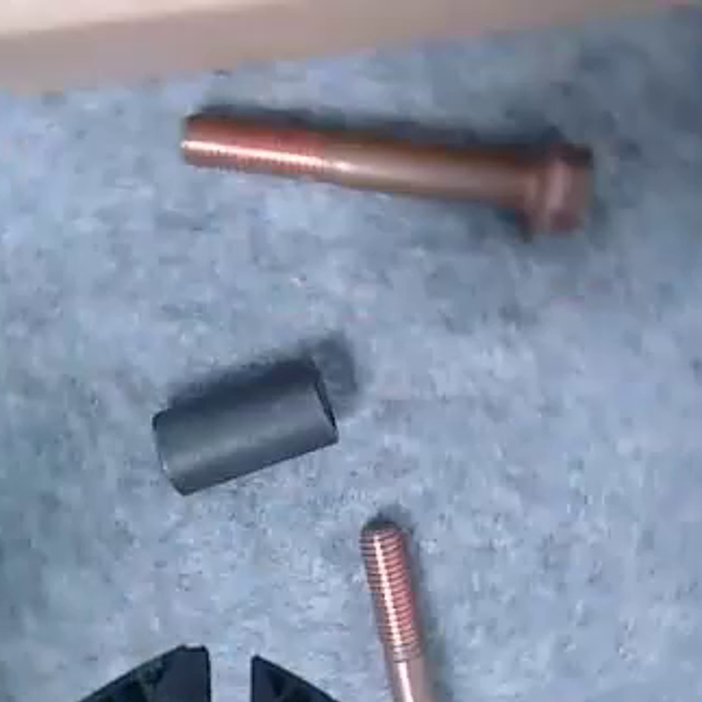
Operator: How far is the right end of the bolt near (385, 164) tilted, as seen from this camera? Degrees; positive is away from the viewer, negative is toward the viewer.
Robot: -3
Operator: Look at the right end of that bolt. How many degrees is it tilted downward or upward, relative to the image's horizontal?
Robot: down by 8°
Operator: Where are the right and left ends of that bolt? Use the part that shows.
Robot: (592, 191) and (182, 137)
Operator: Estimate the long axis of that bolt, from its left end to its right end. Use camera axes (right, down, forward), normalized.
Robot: [0.99, 0.15, -0.05]
